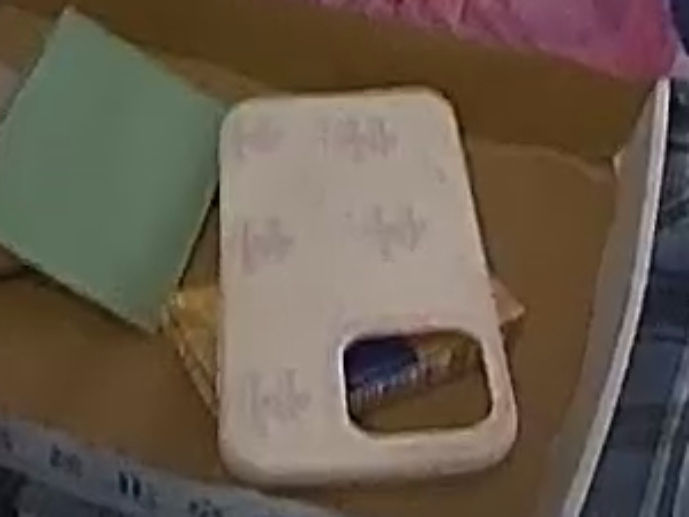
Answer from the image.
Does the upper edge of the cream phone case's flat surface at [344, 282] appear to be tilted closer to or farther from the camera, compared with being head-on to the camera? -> Farther from the camera.
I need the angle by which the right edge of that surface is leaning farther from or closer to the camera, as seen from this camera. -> Farther from the camera by 2°.
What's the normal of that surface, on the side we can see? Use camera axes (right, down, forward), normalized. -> x=0.02, y=-0.70, z=-0.72
